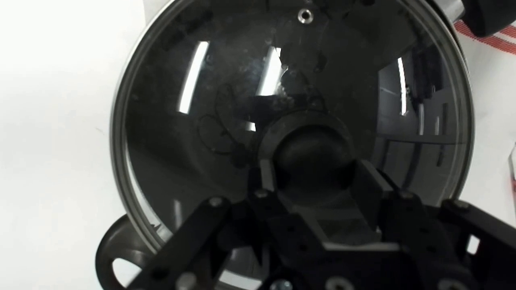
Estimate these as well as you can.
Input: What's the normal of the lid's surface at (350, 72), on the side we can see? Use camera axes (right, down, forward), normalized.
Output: (0.07, 0.23, -0.97)
